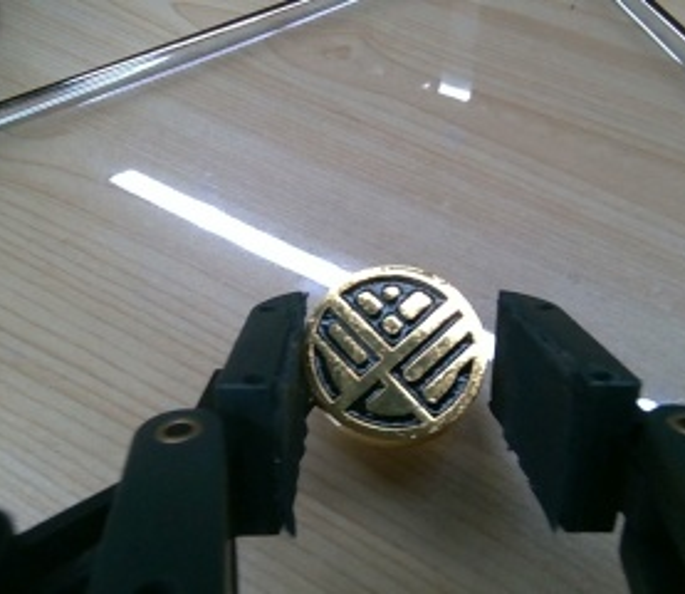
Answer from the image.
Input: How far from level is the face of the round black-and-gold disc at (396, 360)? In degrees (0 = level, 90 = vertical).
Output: 4 deg
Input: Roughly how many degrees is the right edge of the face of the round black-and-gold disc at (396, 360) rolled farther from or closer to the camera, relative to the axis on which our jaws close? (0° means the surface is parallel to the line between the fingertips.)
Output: 5 deg closer
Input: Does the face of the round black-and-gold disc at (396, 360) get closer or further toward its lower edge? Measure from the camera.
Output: closer
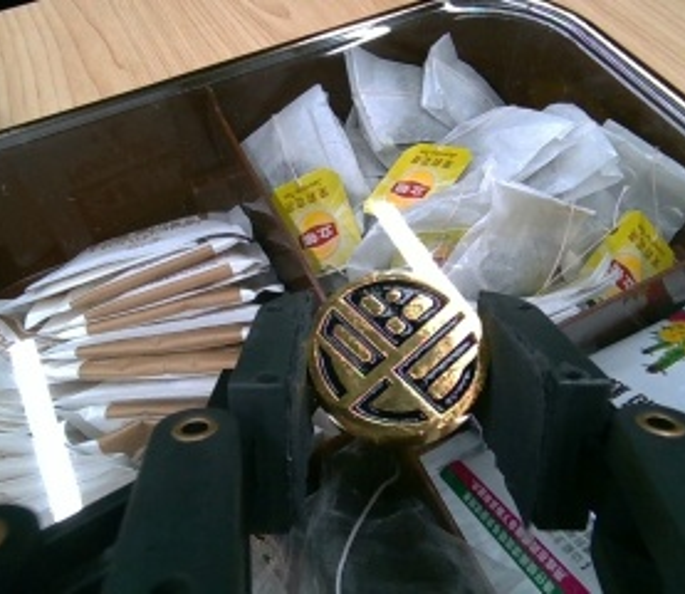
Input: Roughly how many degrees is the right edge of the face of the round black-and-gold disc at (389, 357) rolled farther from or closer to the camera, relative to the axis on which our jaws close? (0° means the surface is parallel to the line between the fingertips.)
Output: 3 deg closer
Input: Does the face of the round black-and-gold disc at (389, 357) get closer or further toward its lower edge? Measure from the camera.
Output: closer
